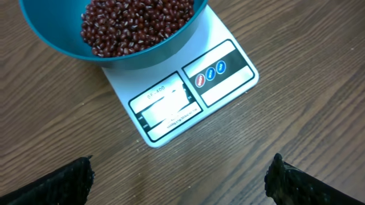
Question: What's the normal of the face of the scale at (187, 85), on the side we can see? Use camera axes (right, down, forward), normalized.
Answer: x=-0.03, y=-0.13, z=-0.99

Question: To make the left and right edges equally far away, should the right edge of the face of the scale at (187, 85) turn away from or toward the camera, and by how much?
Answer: 0°

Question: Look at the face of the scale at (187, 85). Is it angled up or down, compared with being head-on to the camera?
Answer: Up

